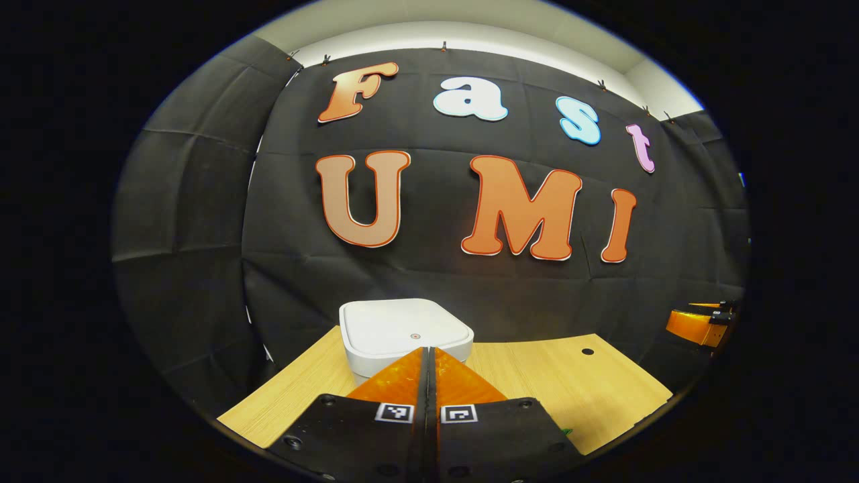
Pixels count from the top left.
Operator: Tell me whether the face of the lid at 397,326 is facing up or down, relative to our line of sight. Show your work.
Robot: Normal (right, down, forward): x=0.05, y=-0.99, z=-0.10
Result: Up
